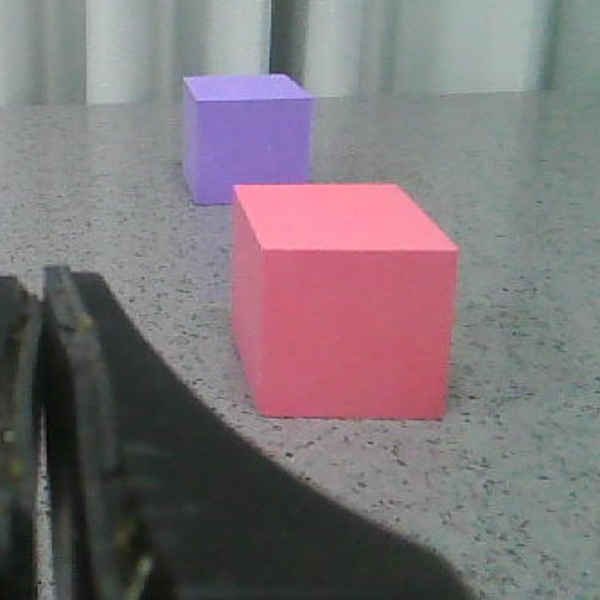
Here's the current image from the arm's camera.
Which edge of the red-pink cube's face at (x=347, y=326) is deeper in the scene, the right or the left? The right edge.
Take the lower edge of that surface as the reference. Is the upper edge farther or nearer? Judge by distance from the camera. Nearer.
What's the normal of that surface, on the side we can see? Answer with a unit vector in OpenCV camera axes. [0.17, 0.46, -0.87]
